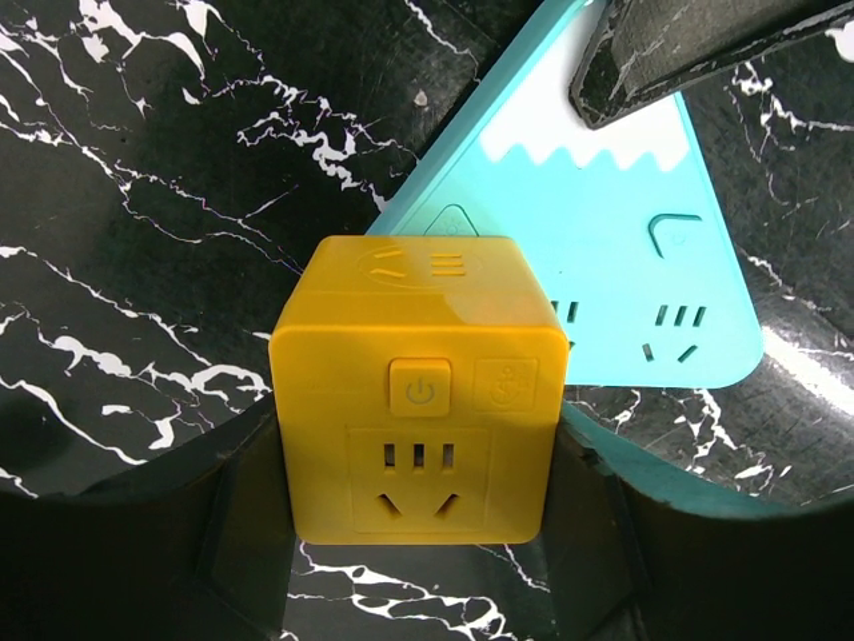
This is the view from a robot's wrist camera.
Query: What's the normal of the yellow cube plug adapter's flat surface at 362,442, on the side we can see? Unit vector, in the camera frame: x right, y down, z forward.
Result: (0.03, 0.40, -0.92)
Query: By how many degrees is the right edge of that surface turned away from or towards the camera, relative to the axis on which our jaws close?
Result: 2° away.
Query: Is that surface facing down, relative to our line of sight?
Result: Yes.
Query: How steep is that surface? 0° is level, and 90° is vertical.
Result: 4°.
